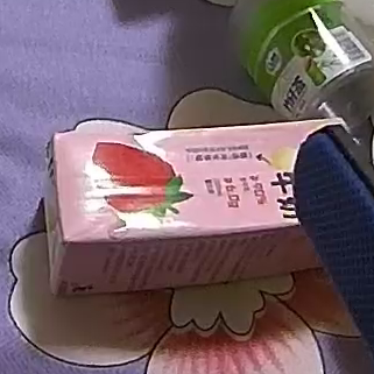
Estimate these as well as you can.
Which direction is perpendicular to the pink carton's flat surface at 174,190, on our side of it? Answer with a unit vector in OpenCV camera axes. (0.25, -0.60, -0.76)
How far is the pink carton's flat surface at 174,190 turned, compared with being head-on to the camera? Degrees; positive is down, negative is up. -38
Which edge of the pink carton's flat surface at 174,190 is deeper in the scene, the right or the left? the right edge
